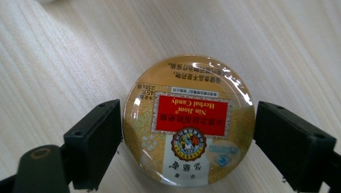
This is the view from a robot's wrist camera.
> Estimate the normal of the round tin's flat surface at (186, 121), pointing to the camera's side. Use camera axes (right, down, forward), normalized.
[0.08, 0.02, -1.00]
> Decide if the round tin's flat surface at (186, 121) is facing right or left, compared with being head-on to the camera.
right
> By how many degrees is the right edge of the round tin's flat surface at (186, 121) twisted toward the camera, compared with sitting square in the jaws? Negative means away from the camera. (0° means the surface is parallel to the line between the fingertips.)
-4
